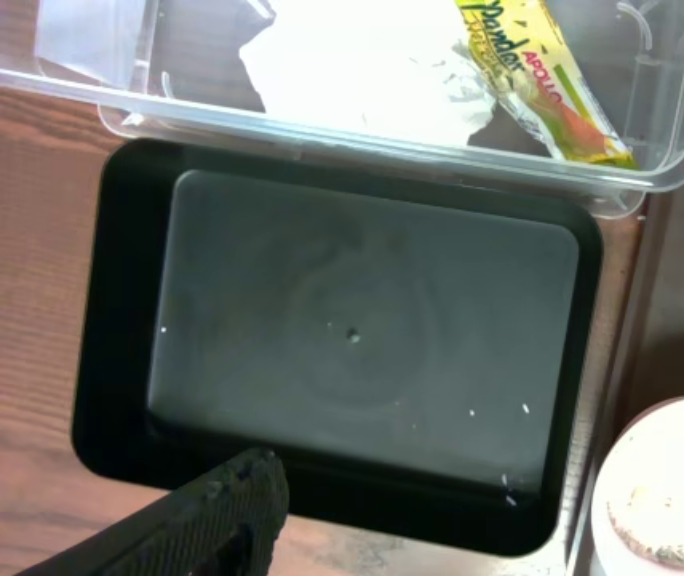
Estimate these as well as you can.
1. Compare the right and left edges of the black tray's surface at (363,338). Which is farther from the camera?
The left edge.
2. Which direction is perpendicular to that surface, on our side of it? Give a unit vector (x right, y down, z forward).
[-0.38, 0.04, -0.92]
